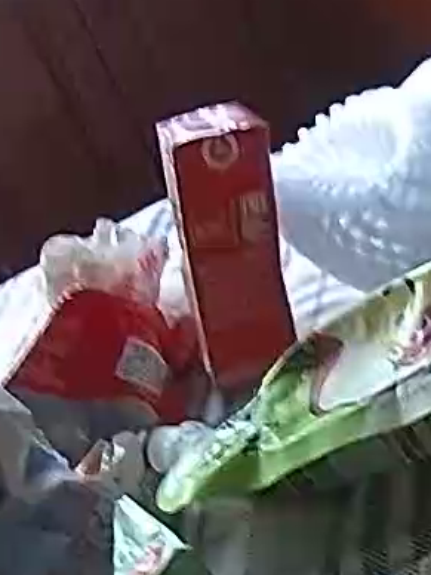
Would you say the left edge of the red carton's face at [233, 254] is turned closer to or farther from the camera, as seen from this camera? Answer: Closer to the camera.
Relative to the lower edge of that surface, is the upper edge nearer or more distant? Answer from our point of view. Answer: Nearer.
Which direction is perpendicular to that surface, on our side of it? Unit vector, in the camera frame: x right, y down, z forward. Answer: [0.14, 0.33, -0.93]
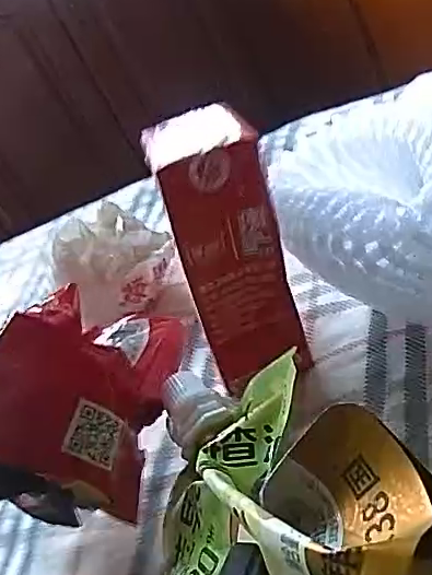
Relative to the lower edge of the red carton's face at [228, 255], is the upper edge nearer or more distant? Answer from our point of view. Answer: Nearer.
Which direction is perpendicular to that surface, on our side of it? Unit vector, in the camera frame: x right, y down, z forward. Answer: [0.16, 0.43, -0.89]
